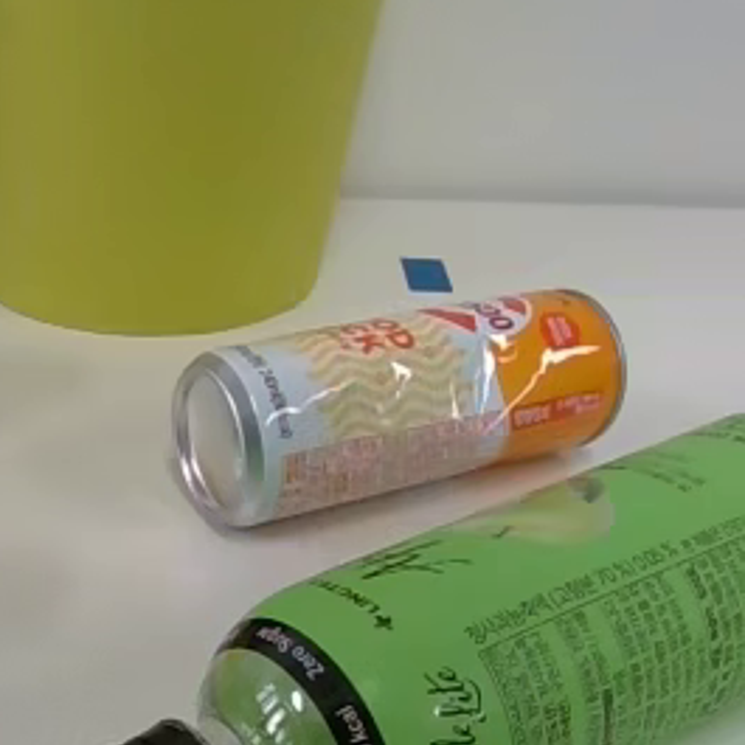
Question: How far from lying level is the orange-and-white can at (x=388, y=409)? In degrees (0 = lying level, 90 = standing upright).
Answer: 3 deg

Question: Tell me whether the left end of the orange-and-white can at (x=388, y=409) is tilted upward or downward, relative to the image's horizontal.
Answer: down

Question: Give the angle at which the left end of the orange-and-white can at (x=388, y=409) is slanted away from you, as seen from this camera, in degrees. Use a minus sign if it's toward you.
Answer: -34

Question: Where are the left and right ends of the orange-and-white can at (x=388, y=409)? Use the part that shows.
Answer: (x=178, y=464) and (x=622, y=348)

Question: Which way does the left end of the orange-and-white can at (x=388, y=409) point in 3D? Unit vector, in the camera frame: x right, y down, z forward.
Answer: x=-0.83, y=0.19, z=-0.53

